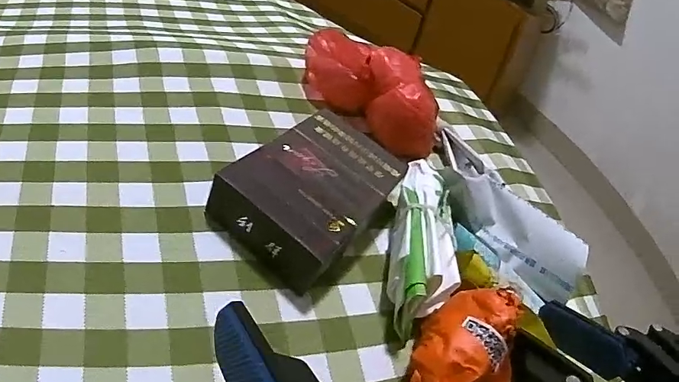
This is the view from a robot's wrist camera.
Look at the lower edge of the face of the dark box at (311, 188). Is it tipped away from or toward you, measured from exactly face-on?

Toward me

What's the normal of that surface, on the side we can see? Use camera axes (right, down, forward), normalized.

[0.36, -0.71, -0.61]

